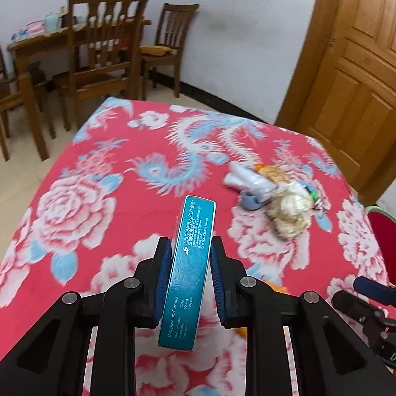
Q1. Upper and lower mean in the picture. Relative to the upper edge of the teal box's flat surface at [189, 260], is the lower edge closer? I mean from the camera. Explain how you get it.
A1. Normal (right, down, forward): (0.21, -0.52, -0.83)
Result: Yes

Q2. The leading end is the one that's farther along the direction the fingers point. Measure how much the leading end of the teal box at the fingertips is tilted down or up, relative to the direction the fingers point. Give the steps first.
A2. Ends: upper [200, 197]; lower [175, 349]
Axis, lower to upper (right, down, forward): (0.13, -0.83, 0.54)
Fingers: (-0.04, -0.30, 0.95)
Result: 40 deg up

